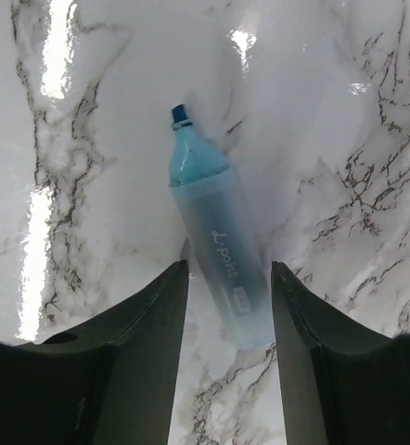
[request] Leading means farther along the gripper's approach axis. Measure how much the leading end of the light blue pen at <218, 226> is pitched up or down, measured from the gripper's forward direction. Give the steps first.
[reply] Ends: upper <178, 105>; lower <257, 346>
Axis, lower to upper (right, down, forward): (-0.31, -0.90, -0.31)
Fingers: (0.07, -0.76, 0.65)
Result: Up by 61 deg.
